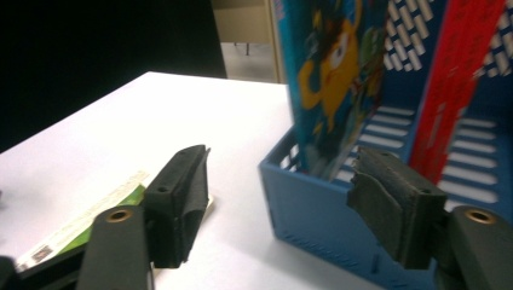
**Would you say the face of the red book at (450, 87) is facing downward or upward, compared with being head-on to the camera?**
down

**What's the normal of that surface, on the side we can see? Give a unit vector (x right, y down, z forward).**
x=-0.61, y=0.57, z=-0.56

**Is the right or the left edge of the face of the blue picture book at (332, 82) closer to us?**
the left edge

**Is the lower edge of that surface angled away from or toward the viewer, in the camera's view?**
away

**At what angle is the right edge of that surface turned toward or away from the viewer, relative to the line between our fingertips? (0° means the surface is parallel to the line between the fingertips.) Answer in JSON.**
{"direction": "away", "degrees": 52}

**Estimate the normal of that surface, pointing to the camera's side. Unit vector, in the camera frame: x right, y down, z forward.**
x=0.79, y=0.22, z=-0.57

